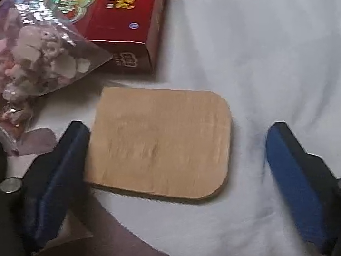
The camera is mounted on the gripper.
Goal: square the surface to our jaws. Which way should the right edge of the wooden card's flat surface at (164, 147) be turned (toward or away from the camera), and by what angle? turn it 5 degrees away from the camera
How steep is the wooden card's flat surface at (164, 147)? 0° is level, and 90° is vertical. 4 degrees
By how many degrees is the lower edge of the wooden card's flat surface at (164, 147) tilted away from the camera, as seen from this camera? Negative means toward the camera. -12
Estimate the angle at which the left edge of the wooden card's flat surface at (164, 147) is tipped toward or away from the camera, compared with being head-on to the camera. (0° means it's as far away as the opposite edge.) 7 degrees away from the camera
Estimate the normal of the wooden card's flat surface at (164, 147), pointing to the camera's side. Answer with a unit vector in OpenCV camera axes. x=-0.10, y=-0.27, z=-0.96
